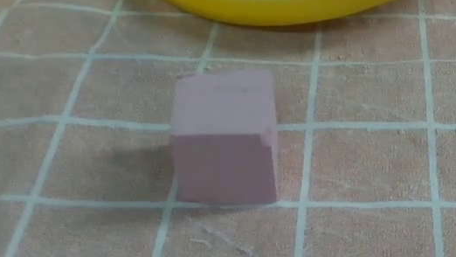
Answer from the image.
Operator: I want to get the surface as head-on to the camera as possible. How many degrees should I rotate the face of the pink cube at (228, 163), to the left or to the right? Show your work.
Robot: Normal (right, down, forward): [-0.10, 0.67, -0.74]
Result: Turn it 8 degrees right
